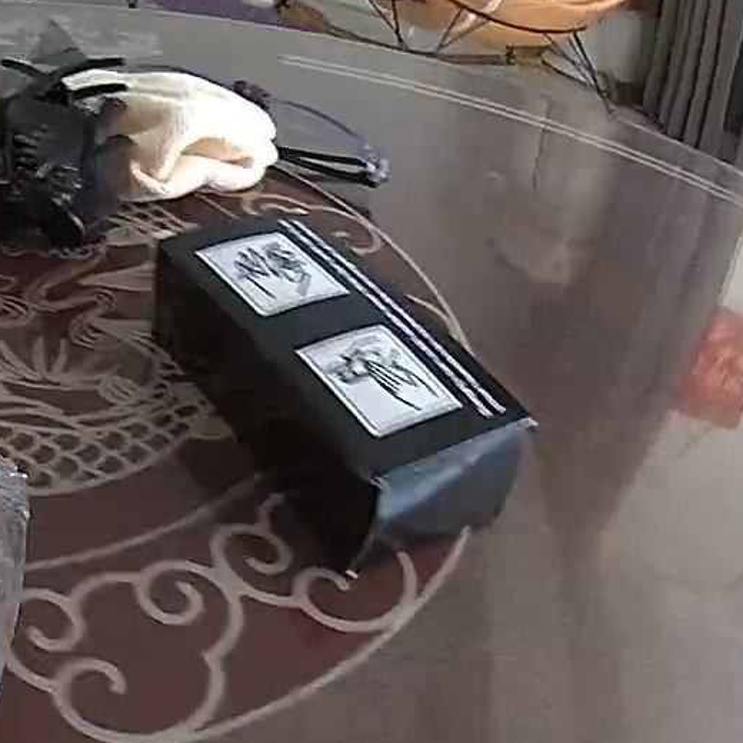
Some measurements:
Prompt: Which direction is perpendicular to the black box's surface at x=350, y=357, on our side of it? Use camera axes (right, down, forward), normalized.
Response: [0.25, -0.75, -0.61]

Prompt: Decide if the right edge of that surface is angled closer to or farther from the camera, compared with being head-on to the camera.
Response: Farther from the camera

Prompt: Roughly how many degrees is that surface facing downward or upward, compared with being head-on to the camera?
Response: 52 degrees upward

